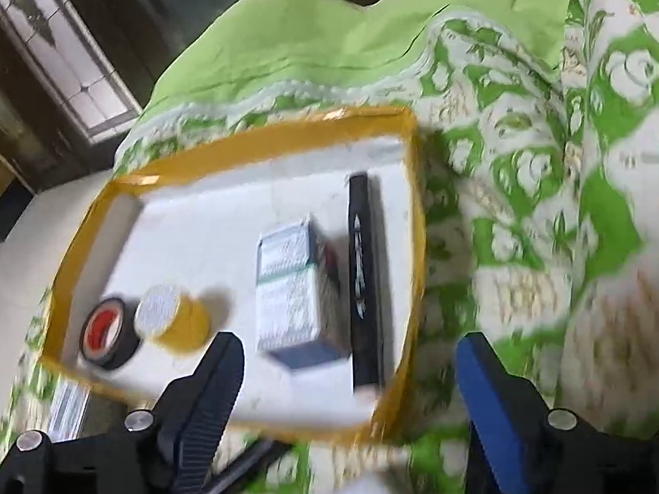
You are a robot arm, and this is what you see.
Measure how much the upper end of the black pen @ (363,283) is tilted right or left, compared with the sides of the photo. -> Left by 3°
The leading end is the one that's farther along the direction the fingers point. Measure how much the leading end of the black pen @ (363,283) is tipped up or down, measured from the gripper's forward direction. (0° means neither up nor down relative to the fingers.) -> Up by 39°
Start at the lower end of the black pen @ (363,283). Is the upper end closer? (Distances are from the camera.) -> No
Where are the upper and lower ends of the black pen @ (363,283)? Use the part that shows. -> (357,173) and (368,393)
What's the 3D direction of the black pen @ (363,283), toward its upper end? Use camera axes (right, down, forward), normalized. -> [0.00, -0.83, 0.56]
